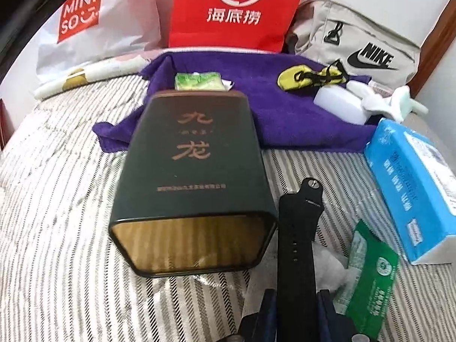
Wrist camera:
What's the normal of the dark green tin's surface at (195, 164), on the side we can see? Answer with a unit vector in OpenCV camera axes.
[0.09, -0.71, -0.69]
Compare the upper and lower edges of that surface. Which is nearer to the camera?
lower
